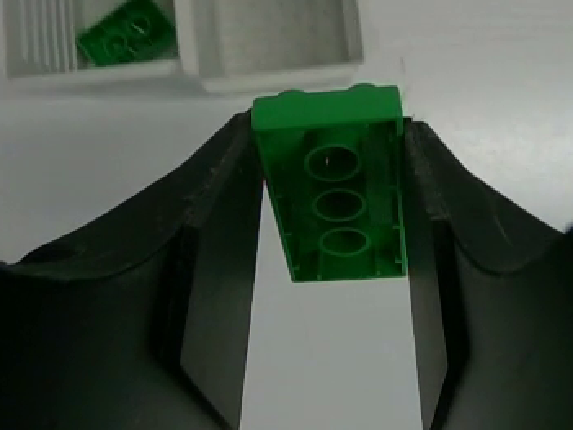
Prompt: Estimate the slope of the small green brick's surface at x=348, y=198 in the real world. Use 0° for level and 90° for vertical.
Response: 46°.

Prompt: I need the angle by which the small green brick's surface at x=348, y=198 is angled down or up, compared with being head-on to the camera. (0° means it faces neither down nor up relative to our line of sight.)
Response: 50° down.

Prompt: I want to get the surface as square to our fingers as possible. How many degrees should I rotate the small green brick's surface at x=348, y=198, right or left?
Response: Turn it 2° left.

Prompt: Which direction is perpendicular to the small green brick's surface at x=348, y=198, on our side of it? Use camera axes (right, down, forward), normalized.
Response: x=-0.04, y=0.78, z=-0.62

